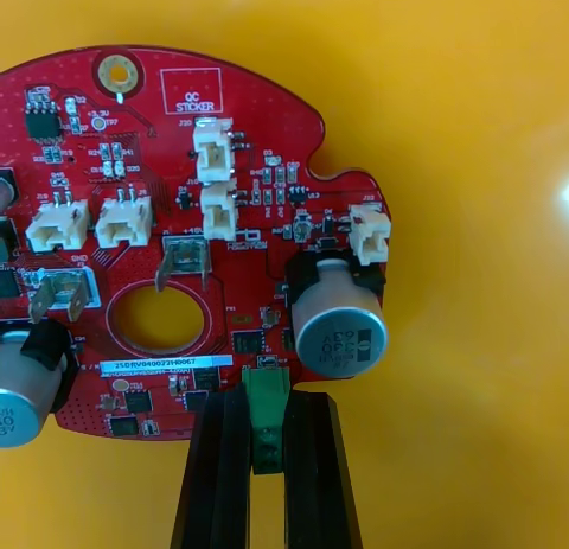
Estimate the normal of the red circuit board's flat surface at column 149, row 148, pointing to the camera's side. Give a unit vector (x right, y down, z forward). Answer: [0.07, 0.56, -0.83]
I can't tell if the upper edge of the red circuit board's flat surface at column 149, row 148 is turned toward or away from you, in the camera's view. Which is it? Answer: toward me
